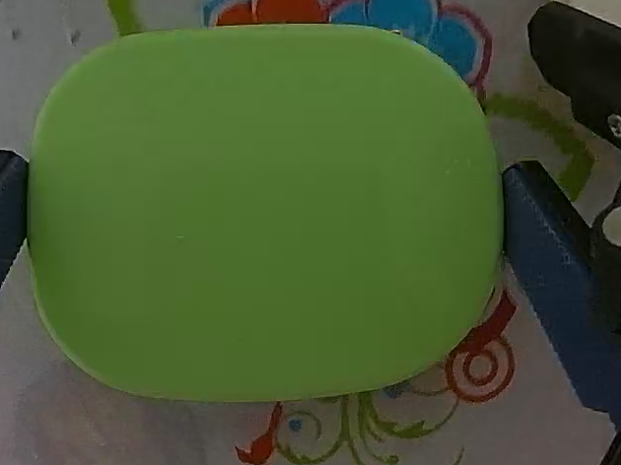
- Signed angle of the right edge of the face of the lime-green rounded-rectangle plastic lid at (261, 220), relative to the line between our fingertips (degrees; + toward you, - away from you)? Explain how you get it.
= Normal (right, down, forward): [0.07, 0.05, -1.00]
Line between the fingertips: [1.00, -0.02, 0.10]
Result: 1
